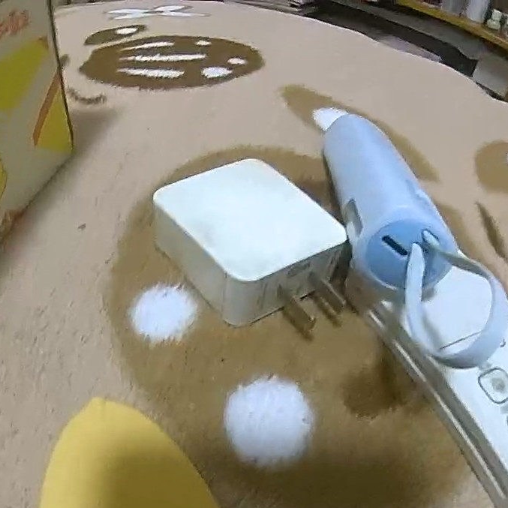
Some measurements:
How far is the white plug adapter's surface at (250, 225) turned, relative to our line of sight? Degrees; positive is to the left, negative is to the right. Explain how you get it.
Normal (right, down, forward): (0.10, -0.69, -0.72)
Result: -8
